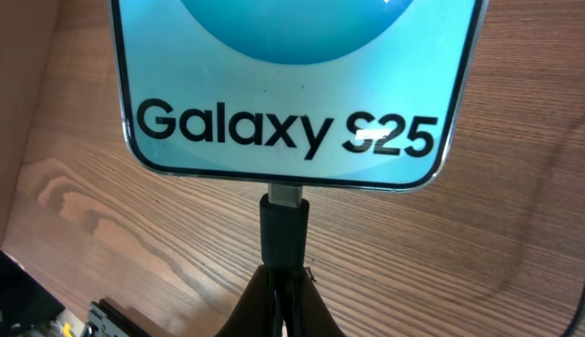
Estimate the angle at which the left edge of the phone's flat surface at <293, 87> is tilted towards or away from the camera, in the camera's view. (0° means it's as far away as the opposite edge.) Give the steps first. Normal (right, down, forward): (-0.04, 0.32, -0.95)
Result: 2 deg away
